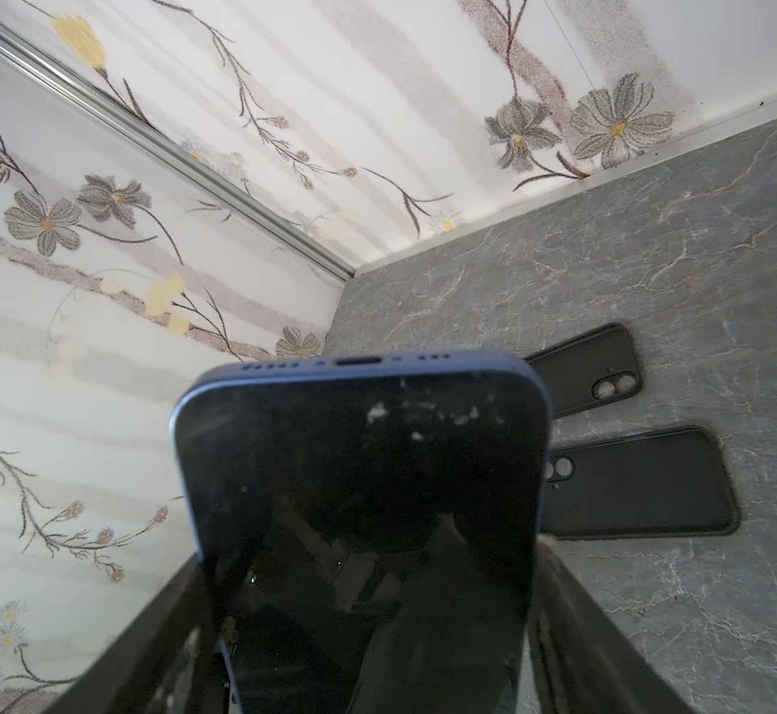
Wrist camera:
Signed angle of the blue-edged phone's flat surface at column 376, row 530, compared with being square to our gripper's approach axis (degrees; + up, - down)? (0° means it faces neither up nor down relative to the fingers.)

7

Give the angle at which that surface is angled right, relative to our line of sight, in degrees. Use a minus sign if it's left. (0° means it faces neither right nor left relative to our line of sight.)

2

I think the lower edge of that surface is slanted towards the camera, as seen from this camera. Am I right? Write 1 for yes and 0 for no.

0

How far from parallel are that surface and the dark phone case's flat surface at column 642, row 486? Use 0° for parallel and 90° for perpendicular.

70 deg.

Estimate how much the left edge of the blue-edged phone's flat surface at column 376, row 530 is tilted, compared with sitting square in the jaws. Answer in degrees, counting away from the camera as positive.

0

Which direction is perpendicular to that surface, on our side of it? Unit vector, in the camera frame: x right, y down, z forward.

[0.05, 0.37, -0.93]

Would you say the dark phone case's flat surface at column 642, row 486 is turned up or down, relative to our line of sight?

Up.

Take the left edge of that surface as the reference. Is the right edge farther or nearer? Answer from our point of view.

Nearer.

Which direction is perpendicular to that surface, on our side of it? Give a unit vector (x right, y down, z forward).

[-0.73, -0.39, -0.56]

